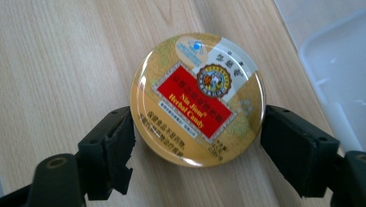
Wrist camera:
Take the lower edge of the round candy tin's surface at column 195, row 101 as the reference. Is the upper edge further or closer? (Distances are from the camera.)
Further

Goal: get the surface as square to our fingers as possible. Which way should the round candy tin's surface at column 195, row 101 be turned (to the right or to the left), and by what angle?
Turn it left by 2 degrees

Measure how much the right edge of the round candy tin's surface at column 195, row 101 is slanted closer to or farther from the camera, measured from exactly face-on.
Farther by 7 degrees

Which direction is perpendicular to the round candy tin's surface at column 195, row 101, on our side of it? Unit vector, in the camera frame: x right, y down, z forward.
[0.05, -0.15, -0.99]

